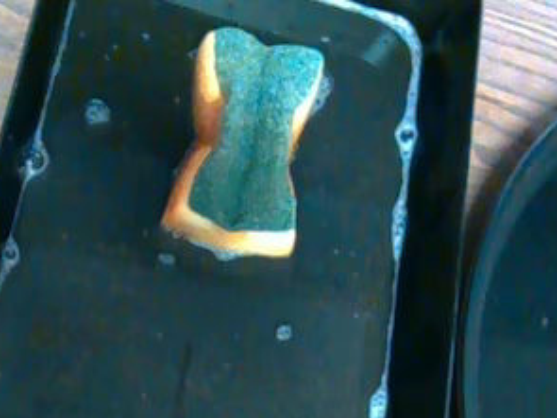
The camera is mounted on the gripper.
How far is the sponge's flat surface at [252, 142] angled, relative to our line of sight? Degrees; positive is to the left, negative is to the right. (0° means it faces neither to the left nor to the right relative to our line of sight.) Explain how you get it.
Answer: Normal (right, down, forward): (0.25, -0.35, -0.91)
Result: -13
